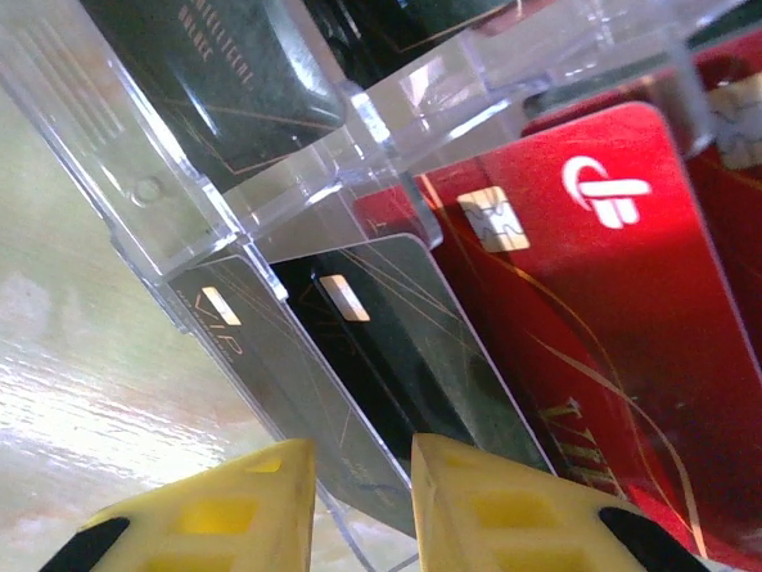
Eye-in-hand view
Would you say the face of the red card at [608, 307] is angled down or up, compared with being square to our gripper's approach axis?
down
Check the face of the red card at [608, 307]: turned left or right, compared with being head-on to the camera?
left
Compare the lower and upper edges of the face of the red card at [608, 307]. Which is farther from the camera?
lower
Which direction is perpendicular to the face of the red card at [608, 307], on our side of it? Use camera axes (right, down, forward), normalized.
x=-0.59, y=0.57, z=-0.58
